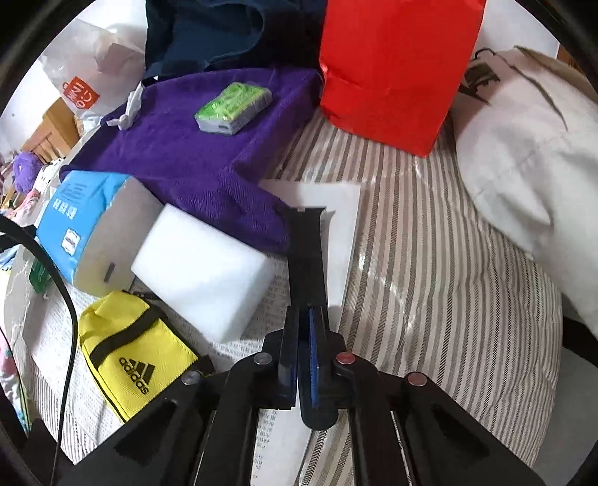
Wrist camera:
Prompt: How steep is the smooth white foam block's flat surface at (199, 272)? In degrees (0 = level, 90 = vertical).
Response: 8 degrees

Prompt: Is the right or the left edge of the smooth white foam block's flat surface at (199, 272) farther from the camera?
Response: the left edge

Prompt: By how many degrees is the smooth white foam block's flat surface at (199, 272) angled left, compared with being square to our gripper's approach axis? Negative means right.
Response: 5

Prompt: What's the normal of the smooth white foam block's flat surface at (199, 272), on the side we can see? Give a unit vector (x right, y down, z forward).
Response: (-0.09, -0.33, -0.94)

